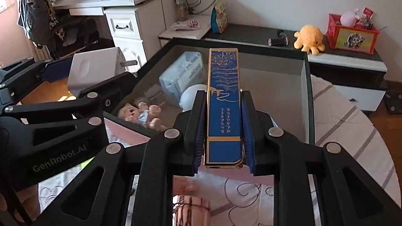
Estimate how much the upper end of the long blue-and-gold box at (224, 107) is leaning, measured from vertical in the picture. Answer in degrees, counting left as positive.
-1
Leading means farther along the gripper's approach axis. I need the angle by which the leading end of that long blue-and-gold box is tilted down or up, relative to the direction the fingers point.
28° up
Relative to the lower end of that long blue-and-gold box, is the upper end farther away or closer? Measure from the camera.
farther away
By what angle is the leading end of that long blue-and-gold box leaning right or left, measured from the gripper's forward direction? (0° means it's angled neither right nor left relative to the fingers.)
1° right
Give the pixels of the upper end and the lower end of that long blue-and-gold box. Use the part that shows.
(224, 48) and (223, 166)
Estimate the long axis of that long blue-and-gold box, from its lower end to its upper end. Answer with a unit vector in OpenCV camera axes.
x=0.08, y=-0.88, z=0.46
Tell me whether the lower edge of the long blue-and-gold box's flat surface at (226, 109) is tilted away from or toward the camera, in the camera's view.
toward the camera
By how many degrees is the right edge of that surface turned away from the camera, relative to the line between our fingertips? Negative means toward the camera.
0
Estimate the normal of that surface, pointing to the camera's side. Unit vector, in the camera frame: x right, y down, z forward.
x=-0.07, y=-0.47, z=-0.88
